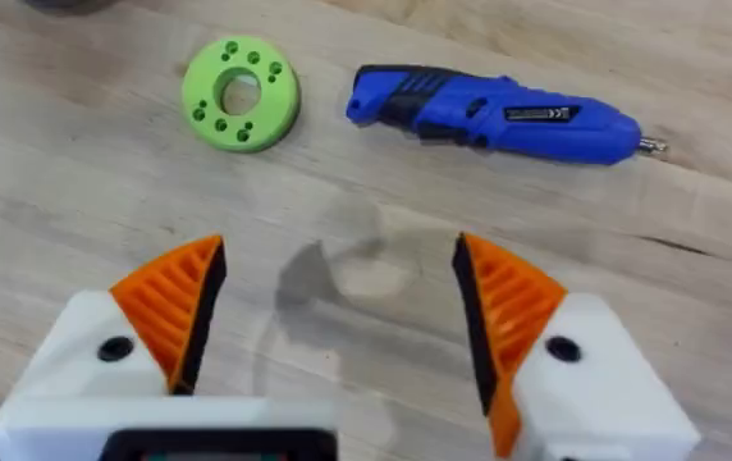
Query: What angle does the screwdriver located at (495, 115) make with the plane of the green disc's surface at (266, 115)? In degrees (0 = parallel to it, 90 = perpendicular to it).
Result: 2 deg
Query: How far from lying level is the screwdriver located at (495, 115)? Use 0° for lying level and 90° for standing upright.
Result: 2 deg
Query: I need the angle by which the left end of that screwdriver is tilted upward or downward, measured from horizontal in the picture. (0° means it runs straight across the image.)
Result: upward by 11 deg
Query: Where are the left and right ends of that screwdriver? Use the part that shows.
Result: (351, 85) and (666, 149)
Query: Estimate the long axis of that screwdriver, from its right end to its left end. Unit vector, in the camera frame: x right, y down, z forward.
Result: [-0.97, -0.23, 0.04]
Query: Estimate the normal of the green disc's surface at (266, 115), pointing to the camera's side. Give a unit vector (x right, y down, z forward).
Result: [0.01, -0.02, -1.00]
